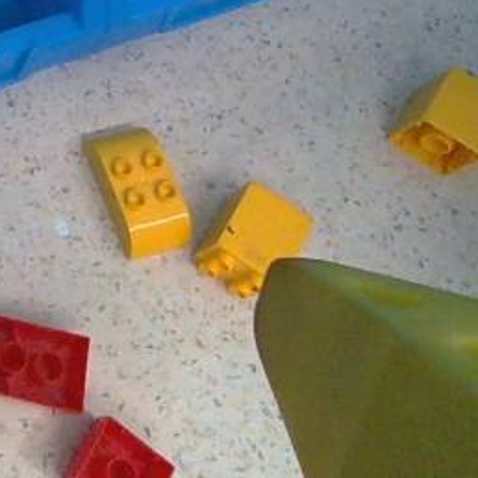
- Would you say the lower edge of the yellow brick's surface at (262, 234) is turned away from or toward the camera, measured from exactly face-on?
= toward
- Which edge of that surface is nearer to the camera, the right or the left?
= left
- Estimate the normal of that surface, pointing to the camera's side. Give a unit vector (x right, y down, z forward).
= (0.39, -0.24, -0.89)
